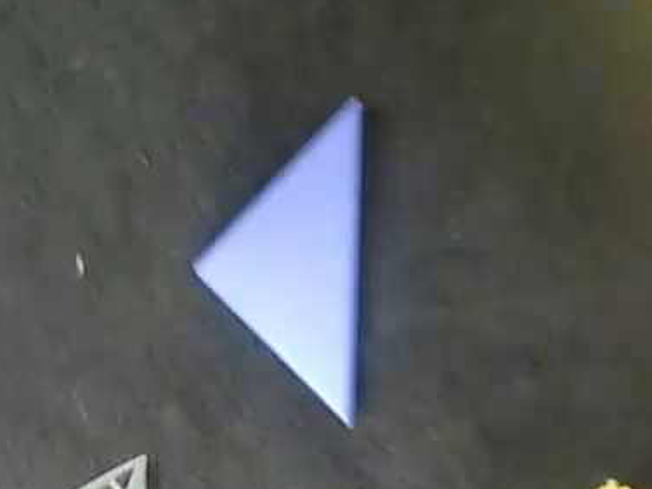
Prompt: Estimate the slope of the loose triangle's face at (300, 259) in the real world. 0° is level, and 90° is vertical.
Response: 1 degree

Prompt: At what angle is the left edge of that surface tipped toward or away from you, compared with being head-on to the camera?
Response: 3 degrees away

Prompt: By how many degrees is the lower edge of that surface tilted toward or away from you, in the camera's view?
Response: 7 degrees away

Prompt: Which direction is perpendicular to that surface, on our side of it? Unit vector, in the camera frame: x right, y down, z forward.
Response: x=-0.01, y=0.11, z=-0.99

